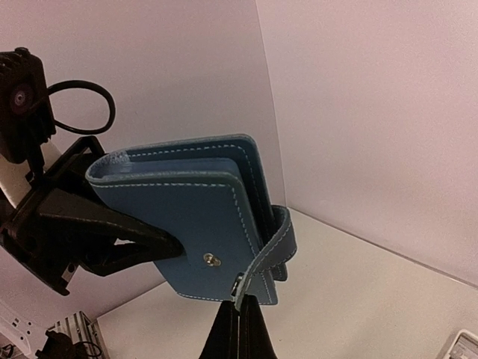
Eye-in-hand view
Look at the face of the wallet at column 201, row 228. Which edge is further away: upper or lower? lower
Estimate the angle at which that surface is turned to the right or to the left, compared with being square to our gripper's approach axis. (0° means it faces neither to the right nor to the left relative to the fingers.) 16 deg left
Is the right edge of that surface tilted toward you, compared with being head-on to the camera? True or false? true
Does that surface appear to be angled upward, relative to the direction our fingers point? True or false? false
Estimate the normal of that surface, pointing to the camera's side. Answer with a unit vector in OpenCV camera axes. x=-0.24, y=0.62, z=-0.75
